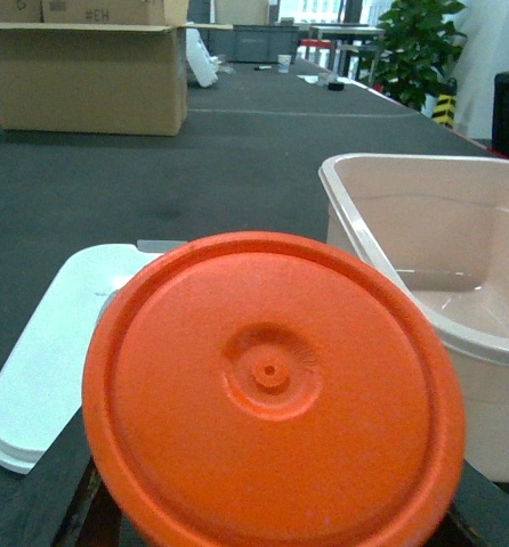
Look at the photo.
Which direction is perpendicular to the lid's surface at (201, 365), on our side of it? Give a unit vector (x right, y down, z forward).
x=0.13, y=-0.24, z=-0.96
